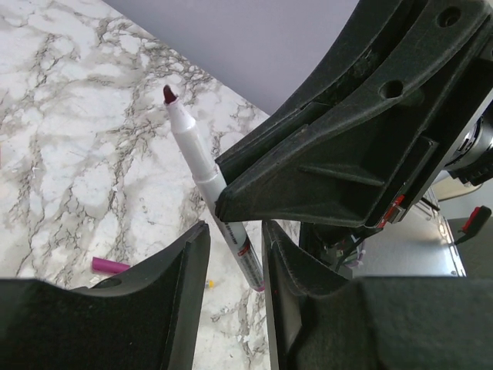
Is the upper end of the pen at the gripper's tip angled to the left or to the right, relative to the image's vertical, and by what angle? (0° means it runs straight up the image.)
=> left by 25°
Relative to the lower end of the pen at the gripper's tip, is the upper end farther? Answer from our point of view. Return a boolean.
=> false
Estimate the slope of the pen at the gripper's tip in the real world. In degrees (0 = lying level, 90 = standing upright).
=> 43°
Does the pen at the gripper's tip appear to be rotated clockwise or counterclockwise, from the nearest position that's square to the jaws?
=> CCW
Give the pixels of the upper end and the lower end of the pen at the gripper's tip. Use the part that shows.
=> (164, 86) and (261, 291)
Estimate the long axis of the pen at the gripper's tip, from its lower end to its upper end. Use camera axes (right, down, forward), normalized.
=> (-0.25, -0.69, -0.68)
